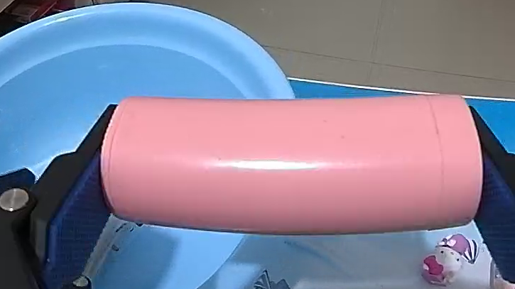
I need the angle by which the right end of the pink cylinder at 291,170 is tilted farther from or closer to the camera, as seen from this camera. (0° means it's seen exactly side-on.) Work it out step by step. Ends: right 481,154; left 101,162
Axis, left to right (right, down, forward): x=0.99, y=-0.01, z=-0.11
Result: Closer by 3°.
